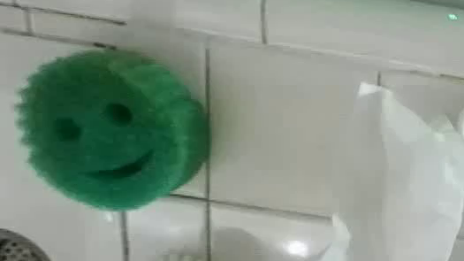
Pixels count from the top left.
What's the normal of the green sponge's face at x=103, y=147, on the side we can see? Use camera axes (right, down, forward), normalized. x=-0.40, y=0.24, z=-0.89
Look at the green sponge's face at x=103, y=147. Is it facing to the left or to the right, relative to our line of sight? left
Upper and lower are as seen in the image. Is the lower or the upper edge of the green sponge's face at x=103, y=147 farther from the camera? lower
